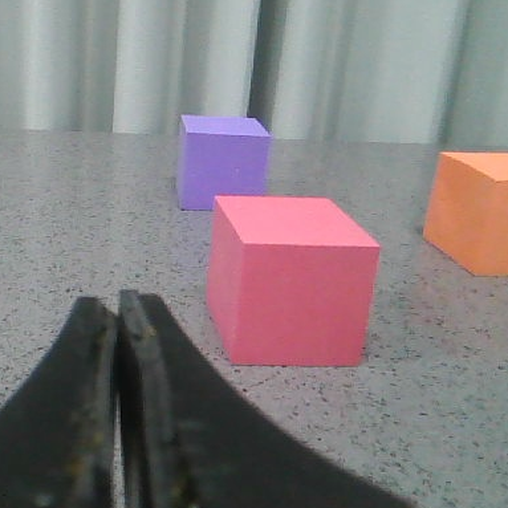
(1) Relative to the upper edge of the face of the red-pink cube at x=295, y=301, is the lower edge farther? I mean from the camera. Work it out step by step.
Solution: Normal (right, down, forward): x=0.22, y=0.41, z=-0.88
Result: yes
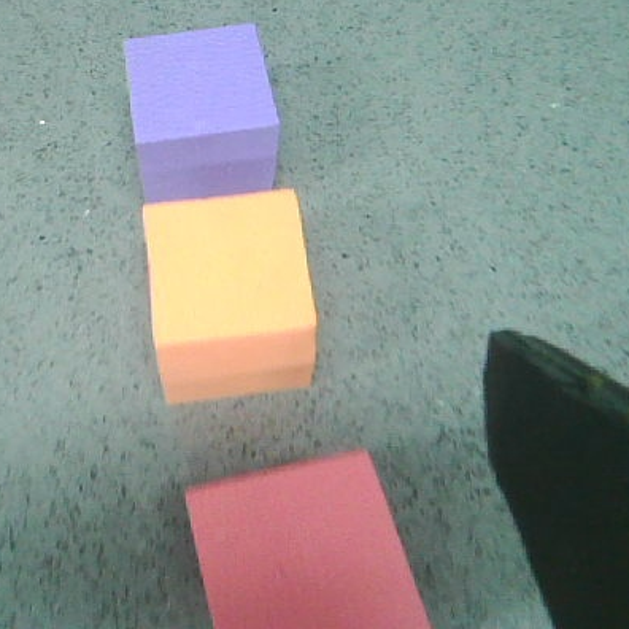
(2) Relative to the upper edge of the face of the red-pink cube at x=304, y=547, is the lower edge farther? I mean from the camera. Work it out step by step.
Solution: Normal (right, down, forward): x=0.07, y=-0.42, z=-0.91
Result: no
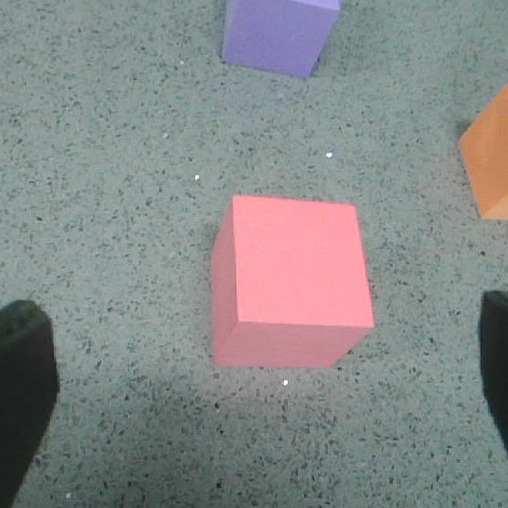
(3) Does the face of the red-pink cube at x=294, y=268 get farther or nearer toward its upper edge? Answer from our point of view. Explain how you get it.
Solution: Normal (right, down, forward): x=0.22, y=-0.43, z=-0.88
Result: farther
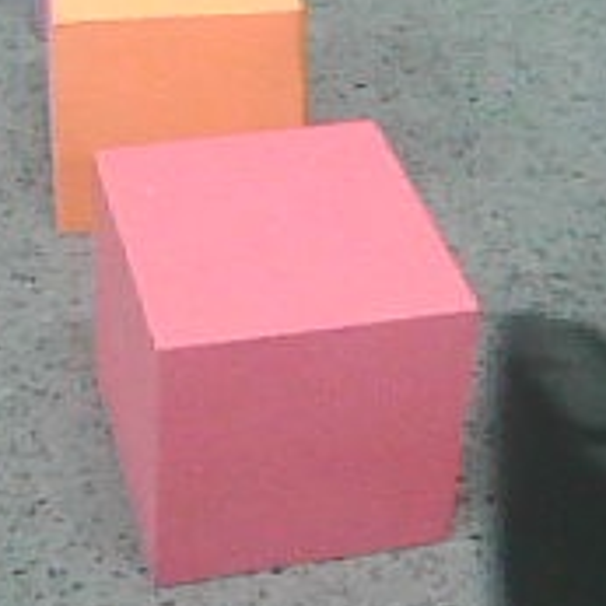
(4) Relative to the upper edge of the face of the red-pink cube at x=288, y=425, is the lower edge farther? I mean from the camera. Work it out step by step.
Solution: Normal (right, down, forward): x=0.25, y=0.65, z=-0.72
Result: yes
